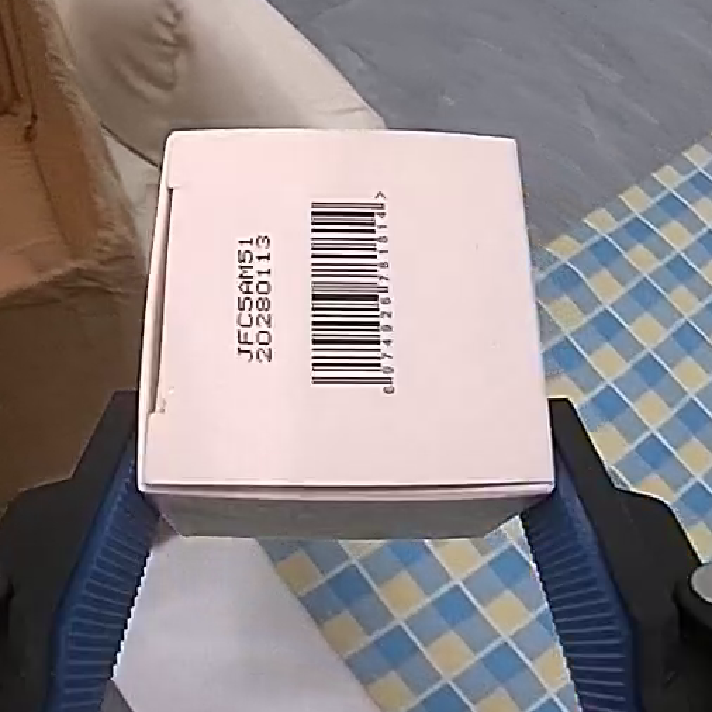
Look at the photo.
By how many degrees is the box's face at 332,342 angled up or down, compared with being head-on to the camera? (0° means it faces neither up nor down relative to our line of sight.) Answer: Up by 19°.
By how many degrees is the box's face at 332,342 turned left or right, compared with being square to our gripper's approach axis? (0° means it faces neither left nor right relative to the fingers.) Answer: Right by 2°.
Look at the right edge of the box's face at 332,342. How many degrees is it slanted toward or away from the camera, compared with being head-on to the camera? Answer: Away by 2°.
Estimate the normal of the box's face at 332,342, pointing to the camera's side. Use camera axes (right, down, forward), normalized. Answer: [0.06, -0.32, -0.95]
